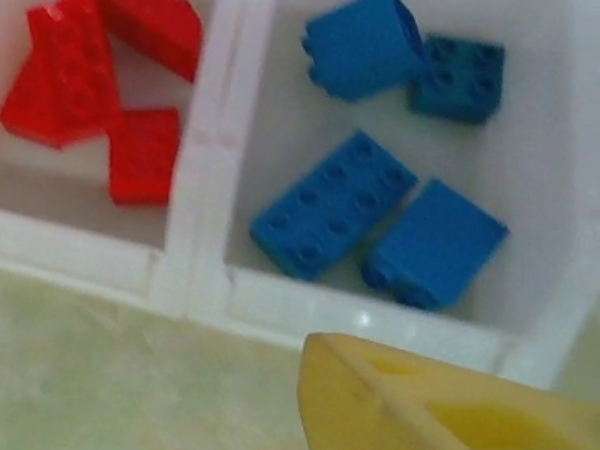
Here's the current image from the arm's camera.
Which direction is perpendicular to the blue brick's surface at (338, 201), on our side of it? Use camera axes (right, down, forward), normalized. (0.11, -0.29, -0.95)
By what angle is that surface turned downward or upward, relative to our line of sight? Up by 19 deg
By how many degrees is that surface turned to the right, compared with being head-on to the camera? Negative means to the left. 10
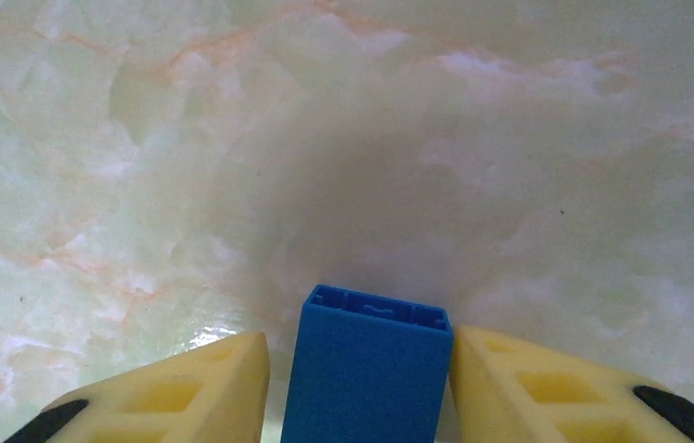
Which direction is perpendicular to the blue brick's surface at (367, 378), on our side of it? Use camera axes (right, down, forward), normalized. (-0.08, 0.11, -0.99)
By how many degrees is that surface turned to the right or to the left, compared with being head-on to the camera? Left by 3 deg
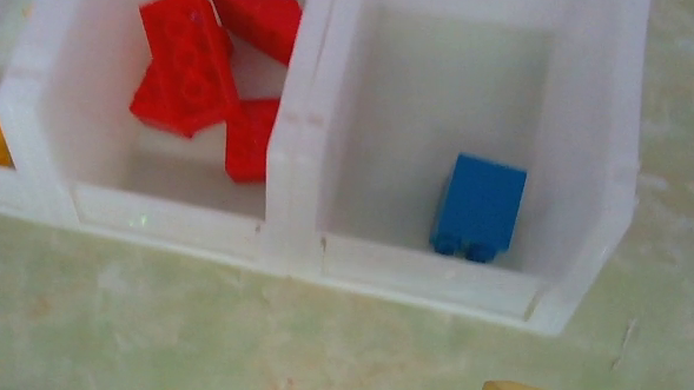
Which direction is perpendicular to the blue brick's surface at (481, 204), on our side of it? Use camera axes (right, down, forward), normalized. (-0.04, -0.28, -0.96)
